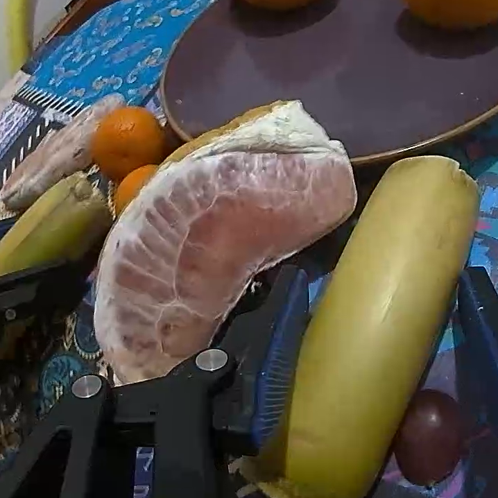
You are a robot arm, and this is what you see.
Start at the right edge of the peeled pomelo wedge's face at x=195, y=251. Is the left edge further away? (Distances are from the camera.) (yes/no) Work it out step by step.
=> Normal (right, down, forward): x=-0.07, y=0.18, z=-0.98
Result: yes
